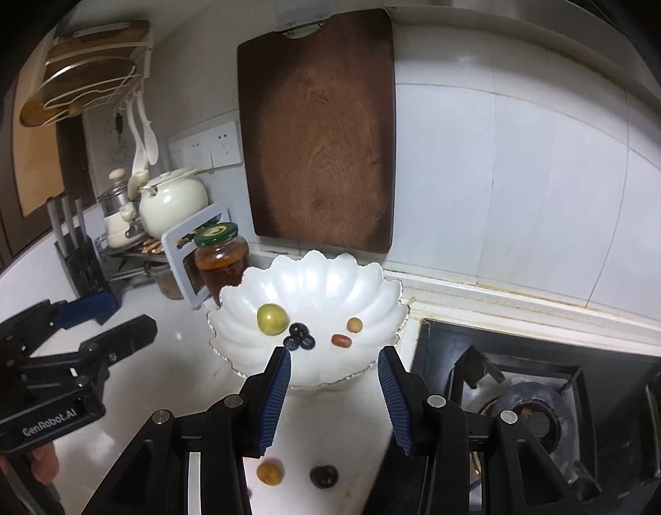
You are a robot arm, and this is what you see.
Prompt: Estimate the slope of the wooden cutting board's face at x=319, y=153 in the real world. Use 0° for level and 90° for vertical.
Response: 88 degrees

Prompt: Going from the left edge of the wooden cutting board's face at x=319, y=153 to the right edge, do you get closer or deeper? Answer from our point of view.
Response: closer

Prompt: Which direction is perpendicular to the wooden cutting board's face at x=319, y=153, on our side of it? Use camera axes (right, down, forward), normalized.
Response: x=-0.42, y=0.44, z=-0.79

